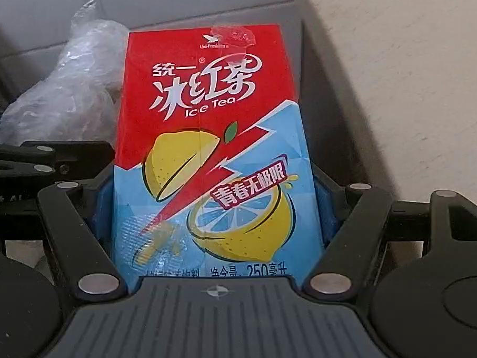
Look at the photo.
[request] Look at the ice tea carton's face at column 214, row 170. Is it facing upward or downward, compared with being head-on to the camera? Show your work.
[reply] Normal (right, down, forward): [0.00, -0.39, -0.92]
Result: Up.
